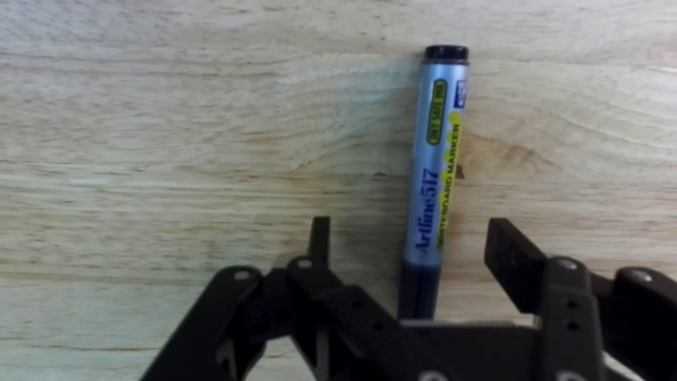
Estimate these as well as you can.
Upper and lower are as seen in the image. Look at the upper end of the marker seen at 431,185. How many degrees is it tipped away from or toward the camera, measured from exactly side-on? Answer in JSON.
{"direction": "toward", "degrees": 14}

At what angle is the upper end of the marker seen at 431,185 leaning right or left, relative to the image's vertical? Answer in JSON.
{"direction": "right", "degrees": 7}

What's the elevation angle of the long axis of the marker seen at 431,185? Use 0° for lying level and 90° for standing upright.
2 degrees

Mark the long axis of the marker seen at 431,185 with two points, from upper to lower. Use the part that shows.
448,45 and 414,321

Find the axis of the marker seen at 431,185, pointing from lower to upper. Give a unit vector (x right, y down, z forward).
(0.06, -0.97, -0.25)

